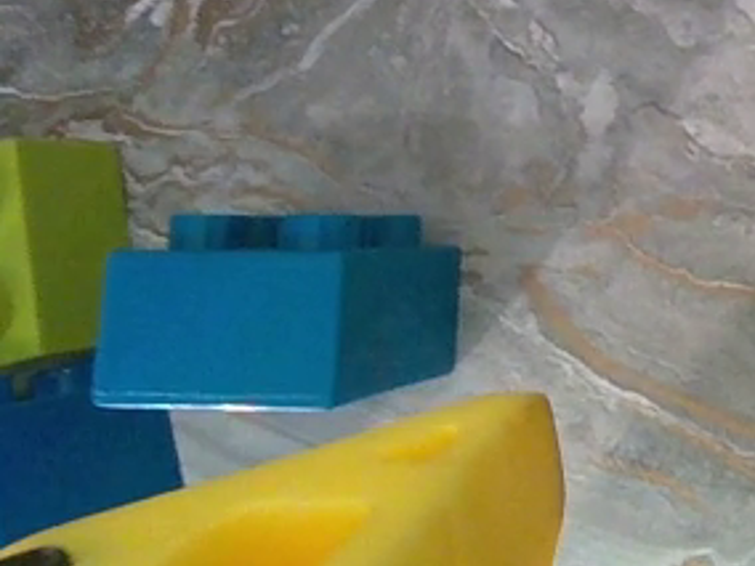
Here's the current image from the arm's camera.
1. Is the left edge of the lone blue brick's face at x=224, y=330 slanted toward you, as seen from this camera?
nope
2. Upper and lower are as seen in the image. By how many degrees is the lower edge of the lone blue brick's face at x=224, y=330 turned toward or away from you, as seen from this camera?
3° away from me
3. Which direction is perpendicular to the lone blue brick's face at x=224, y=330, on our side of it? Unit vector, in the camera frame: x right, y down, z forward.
(-0.47, 0.02, -0.88)
